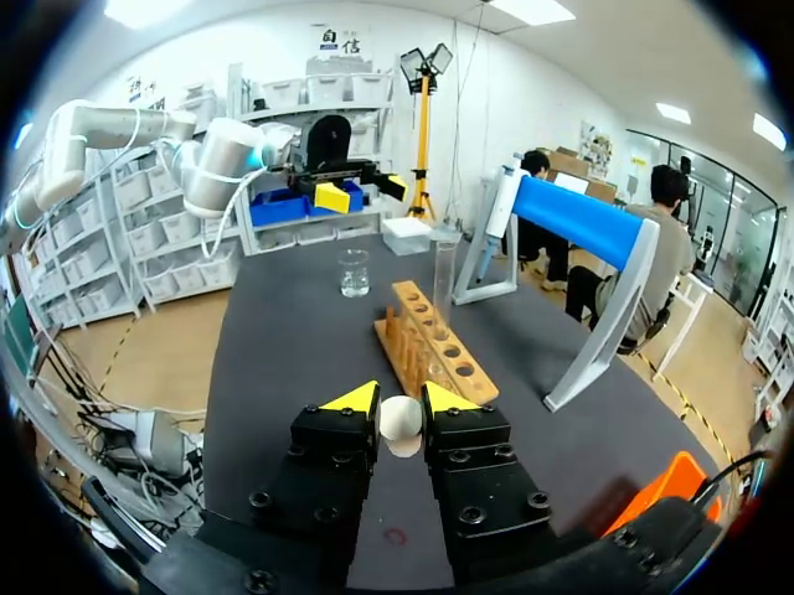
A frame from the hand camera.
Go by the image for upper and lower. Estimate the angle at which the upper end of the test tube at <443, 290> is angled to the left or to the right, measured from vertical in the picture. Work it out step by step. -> Ends: upper <445, 240>; lower <439, 340>
Result: 4° right
